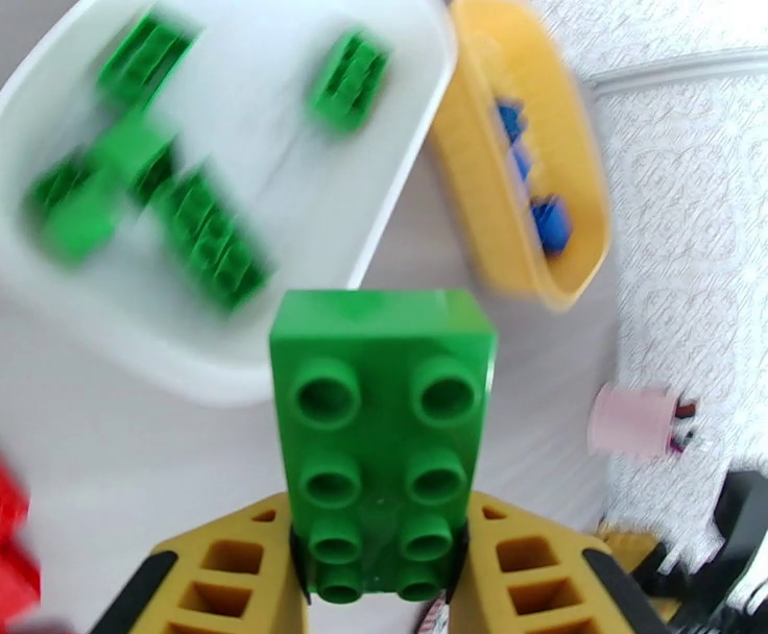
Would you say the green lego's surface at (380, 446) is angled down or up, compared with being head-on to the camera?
Down.
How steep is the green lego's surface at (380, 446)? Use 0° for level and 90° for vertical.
39°.
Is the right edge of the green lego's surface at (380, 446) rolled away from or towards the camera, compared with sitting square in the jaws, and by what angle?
Away by 2°.
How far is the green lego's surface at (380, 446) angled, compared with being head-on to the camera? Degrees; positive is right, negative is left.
5
